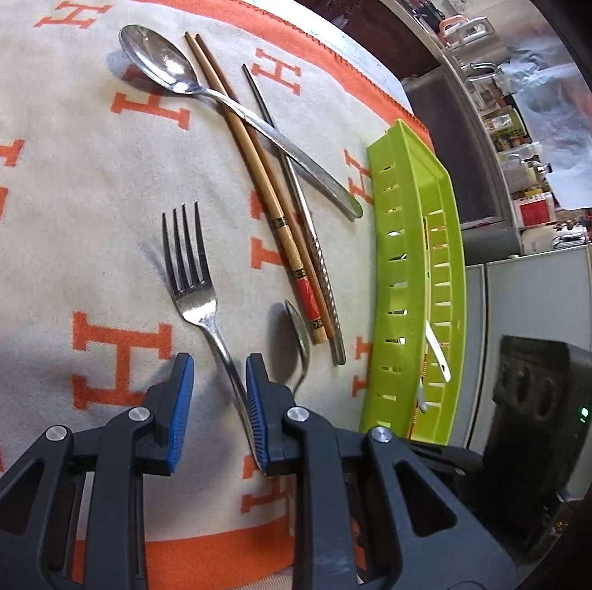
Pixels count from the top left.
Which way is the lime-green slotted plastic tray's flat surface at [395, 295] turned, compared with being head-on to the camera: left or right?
left

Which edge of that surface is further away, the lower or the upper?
the upper edge

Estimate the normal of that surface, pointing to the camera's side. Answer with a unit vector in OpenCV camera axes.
[-0.81, -0.16, -0.57]

